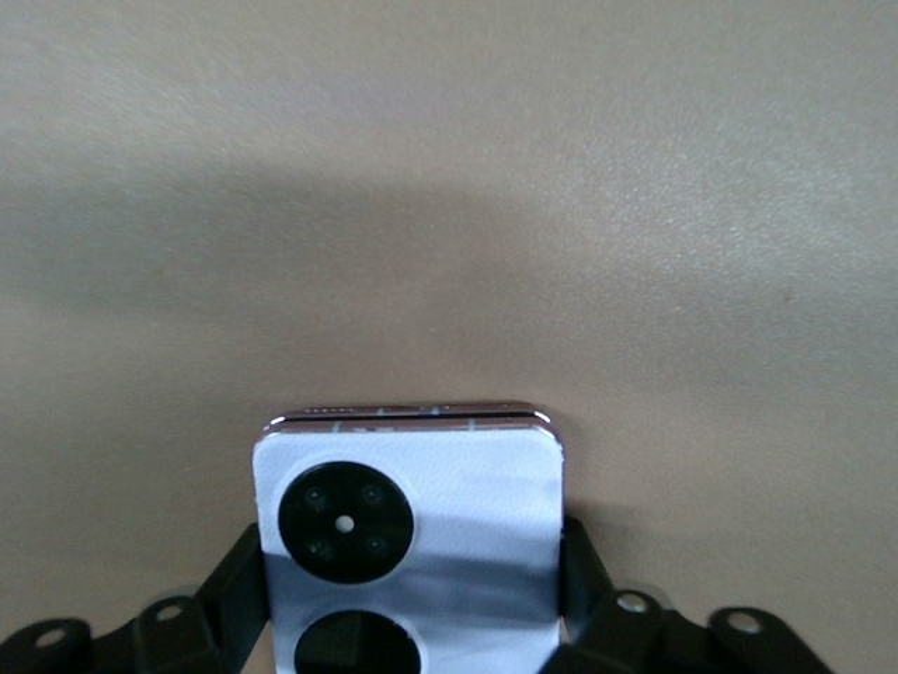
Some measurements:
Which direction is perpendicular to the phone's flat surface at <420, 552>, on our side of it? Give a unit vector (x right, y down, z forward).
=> [0.04, 0.15, -0.99]
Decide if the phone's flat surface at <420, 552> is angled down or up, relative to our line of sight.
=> down
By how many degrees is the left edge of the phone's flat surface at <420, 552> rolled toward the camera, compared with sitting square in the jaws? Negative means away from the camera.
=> 2
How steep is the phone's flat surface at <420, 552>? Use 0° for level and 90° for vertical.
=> 6°
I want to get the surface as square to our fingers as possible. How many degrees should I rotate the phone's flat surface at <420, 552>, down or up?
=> turn it up by 2°
